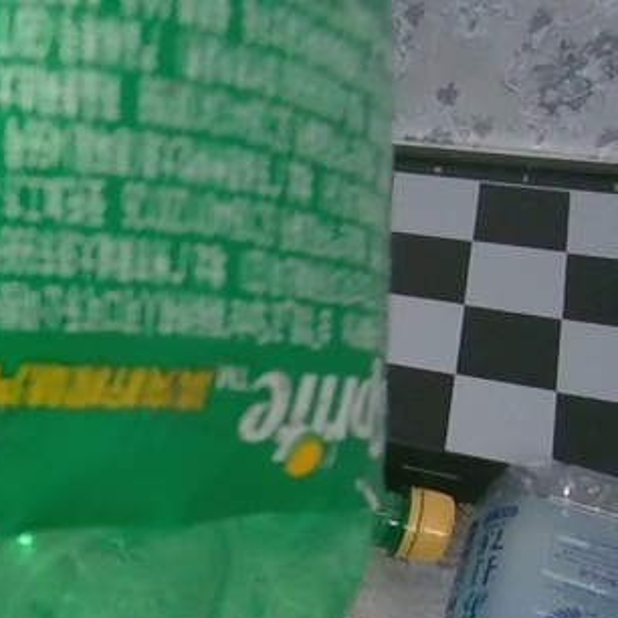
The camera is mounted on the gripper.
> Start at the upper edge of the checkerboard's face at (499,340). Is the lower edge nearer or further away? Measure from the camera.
Nearer.
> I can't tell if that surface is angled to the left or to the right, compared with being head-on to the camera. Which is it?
To the right.
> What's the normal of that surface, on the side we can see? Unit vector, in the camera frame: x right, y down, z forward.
x=0.15, y=-0.62, z=-0.77
